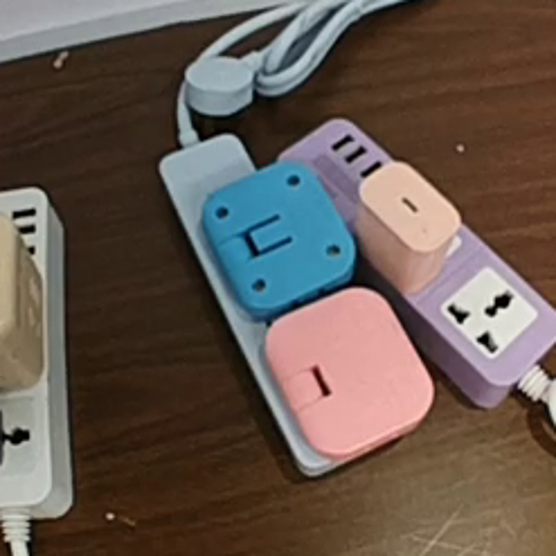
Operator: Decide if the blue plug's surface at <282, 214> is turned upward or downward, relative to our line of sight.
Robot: up
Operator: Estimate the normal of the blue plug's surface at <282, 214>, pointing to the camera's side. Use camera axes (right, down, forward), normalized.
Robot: [-0.08, -0.39, -0.92]
